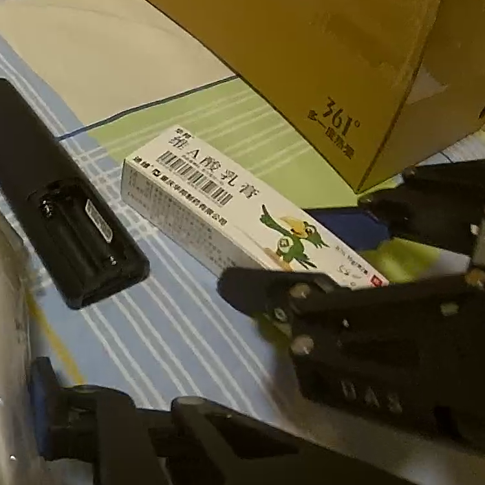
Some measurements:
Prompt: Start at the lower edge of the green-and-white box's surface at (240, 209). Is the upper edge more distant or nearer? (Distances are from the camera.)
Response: More distant

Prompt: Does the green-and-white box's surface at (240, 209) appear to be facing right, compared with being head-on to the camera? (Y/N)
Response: Y

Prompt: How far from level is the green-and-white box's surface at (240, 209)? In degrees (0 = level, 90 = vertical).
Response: 3 degrees

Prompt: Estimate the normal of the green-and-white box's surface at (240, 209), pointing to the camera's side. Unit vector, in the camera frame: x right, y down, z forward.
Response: [0.25, -0.59, -0.77]

